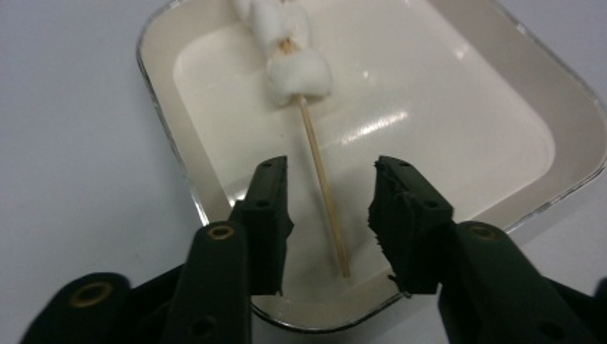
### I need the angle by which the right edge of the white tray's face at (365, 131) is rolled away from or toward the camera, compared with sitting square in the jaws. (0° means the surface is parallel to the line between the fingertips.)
Toward the camera by 1 deg

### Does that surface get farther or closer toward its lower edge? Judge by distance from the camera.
Closer

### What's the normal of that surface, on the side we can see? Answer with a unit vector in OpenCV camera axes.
x=-0.02, y=-0.38, z=-0.92

